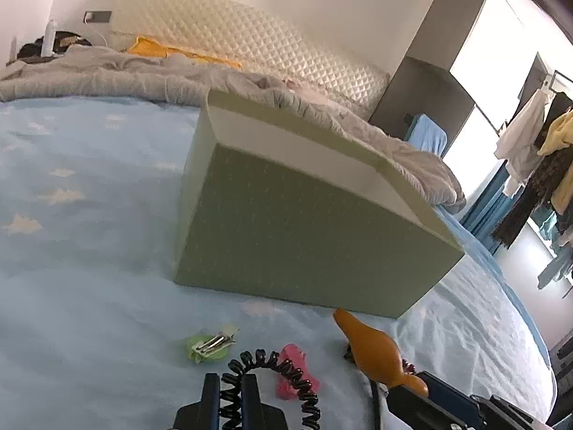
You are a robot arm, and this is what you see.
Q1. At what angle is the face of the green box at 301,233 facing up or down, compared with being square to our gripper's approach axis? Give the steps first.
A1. Normal (right, down, forward): (0.21, 0.57, -0.79)
Fingers: (-0.21, 0.05, 0.98)
Result: 38° down.

